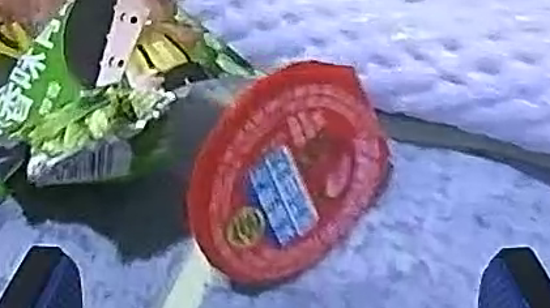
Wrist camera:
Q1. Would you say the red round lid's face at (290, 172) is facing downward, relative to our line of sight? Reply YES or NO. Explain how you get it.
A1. Normal (right, down, forward): x=0.57, y=0.31, z=-0.76
Result: YES

